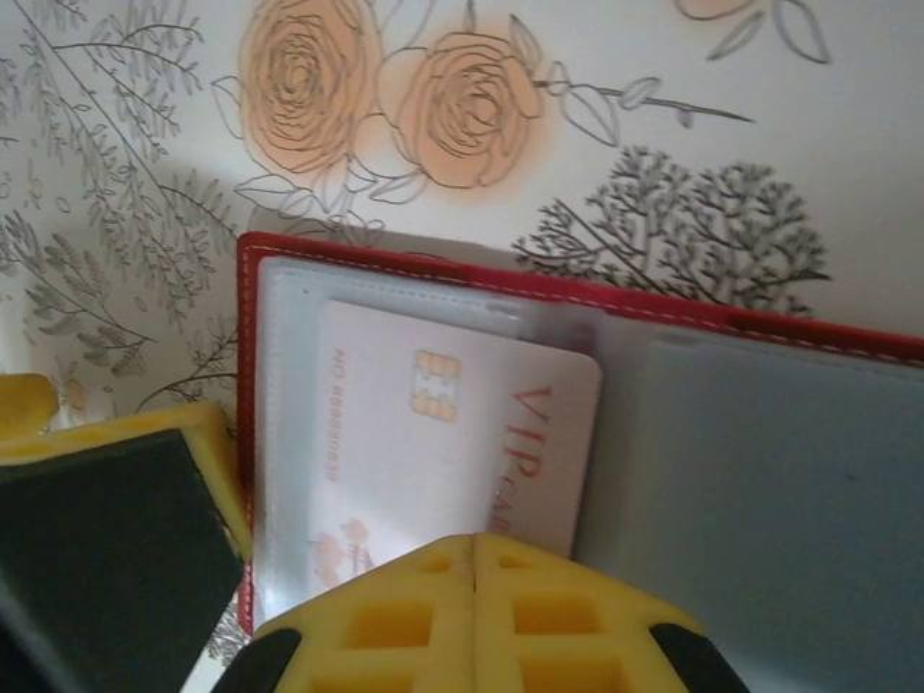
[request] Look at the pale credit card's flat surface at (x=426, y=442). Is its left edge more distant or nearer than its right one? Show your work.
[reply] Normal (right, down, forward): x=-0.49, y=0.13, z=-0.86
Result: more distant
